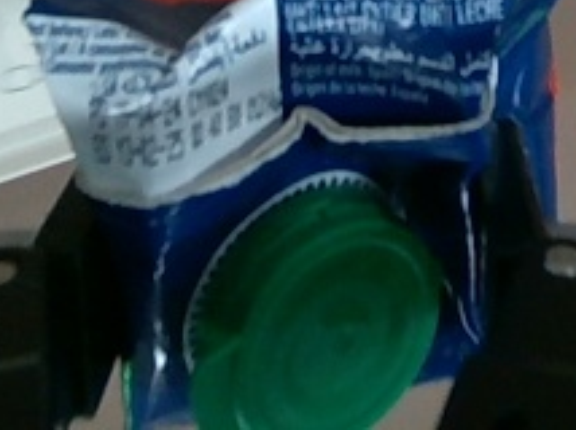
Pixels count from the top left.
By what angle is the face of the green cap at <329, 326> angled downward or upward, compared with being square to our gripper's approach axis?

3 degrees down

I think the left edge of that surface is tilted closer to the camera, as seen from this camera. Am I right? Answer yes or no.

Yes

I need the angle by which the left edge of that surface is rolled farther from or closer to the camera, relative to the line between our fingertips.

16 degrees closer

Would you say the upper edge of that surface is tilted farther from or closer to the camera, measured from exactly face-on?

Closer

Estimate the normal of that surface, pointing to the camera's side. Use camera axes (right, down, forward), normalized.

(0.21, 0.51, -0.83)

